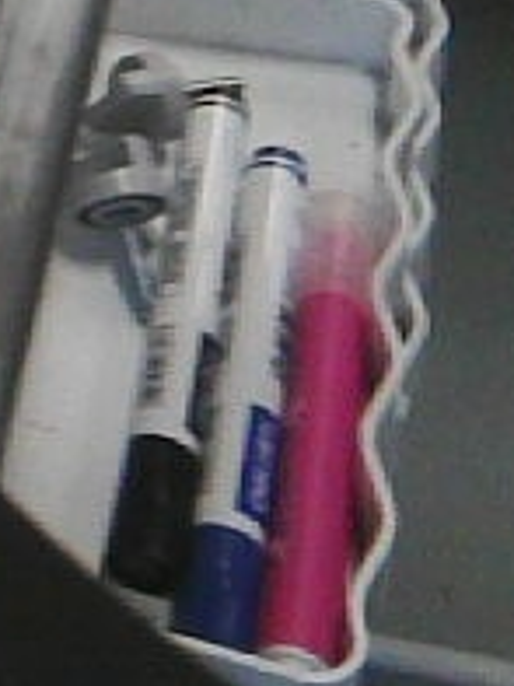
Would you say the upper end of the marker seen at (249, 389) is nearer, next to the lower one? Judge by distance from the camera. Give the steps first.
Ends: upper (280, 147); lower (218, 643)
Axis, lower to upper (right, down, forward): (0.13, -0.81, 0.57)
Result: no
